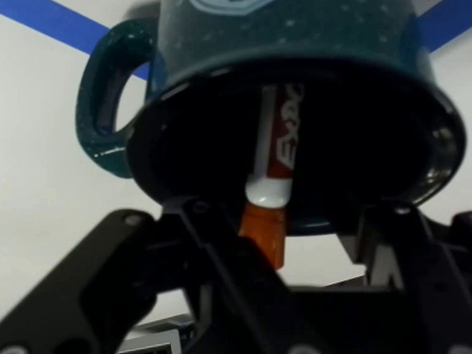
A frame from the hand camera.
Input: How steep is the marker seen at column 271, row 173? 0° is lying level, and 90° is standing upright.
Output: 46°
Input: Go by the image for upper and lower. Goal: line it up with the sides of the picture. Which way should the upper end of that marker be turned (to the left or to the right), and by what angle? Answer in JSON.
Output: {"turn": "left", "degrees": 8}
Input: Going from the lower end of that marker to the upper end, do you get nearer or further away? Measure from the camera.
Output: nearer
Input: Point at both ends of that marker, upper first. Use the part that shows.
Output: column 284, row 82 and column 259, row 266
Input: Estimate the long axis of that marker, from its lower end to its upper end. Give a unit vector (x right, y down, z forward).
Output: x=0.12, y=-0.96, z=-0.26
